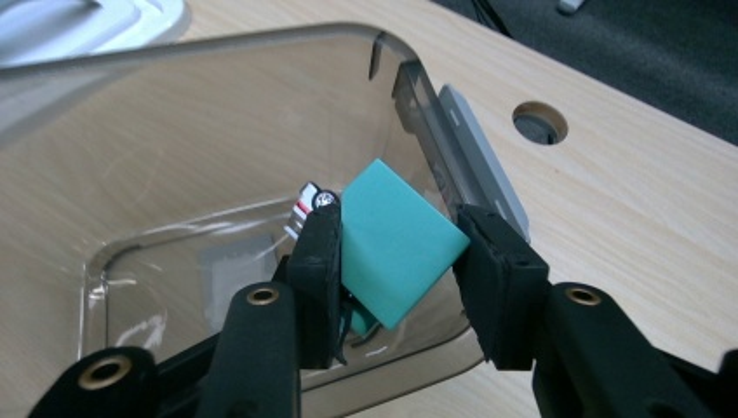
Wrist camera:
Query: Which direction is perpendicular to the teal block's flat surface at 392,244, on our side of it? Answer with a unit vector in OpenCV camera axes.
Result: [-0.13, -0.32, -0.94]
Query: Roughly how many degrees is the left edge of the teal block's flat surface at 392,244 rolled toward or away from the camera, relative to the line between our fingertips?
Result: Away by 8 degrees
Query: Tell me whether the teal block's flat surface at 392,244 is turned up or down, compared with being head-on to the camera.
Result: Up
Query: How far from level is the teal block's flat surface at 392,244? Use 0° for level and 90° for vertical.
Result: 14 degrees
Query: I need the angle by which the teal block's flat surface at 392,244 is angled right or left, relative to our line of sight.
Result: Left by 4 degrees
